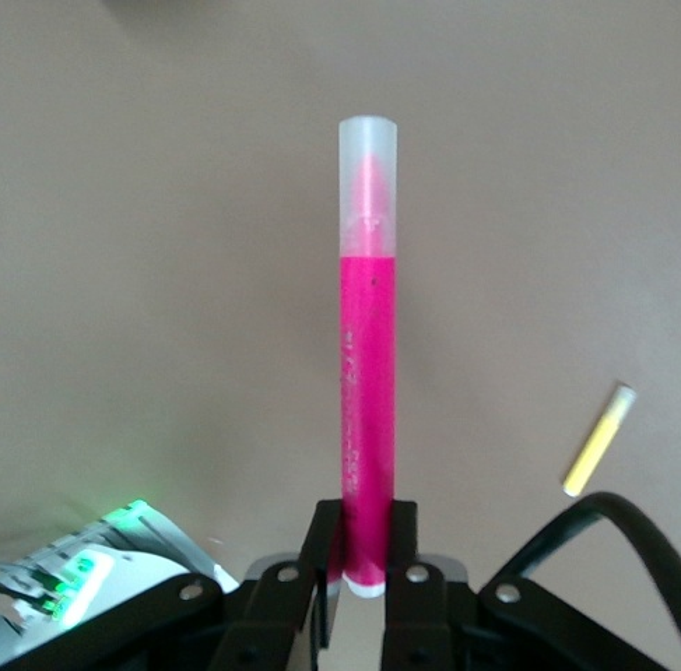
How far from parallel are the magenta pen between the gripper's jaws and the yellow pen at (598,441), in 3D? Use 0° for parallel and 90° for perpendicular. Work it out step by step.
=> Ends: upper (370,117); lower (366,597)
Axis, lower to upper (right, down, forward): x=0.00, y=-1.00, z=-0.09
Other ends: upper (629,387); lower (567,494)
Other axis, lower to upper: x=0.24, y=-0.86, z=-0.46
Result: 26 degrees
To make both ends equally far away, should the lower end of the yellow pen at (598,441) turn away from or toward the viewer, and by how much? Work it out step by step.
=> Ends: lower (567,494); upper (629,387)
Axis, upper to lower (right, down, forward): x=-0.24, y=0.86, z=0.46
Result: Turn it toward the viewer by 28 degrees
